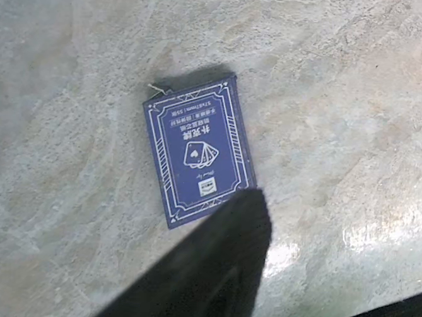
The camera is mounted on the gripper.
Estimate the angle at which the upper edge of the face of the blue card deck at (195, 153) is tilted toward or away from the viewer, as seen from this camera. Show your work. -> Normal (right, down, forward): x=-0.11, y=0.23, z=-0.97
Result: 12 degrees toward
